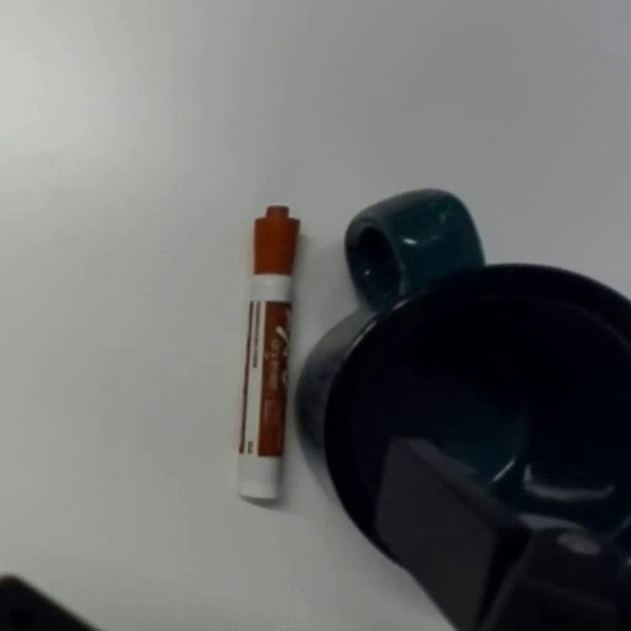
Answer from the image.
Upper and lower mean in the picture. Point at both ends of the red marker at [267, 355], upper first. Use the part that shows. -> [274, 206] and [260, 503]
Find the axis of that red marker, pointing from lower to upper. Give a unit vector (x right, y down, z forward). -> (0.03, -1.00, 0.02)
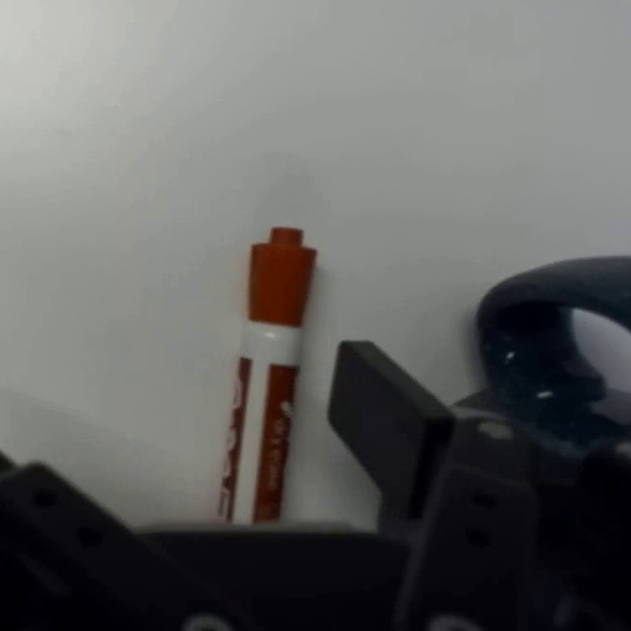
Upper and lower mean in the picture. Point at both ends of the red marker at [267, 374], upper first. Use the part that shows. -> [286, 228] and [247, 526]
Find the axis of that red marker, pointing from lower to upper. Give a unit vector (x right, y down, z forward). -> (0.13, -0.99, 0.01)
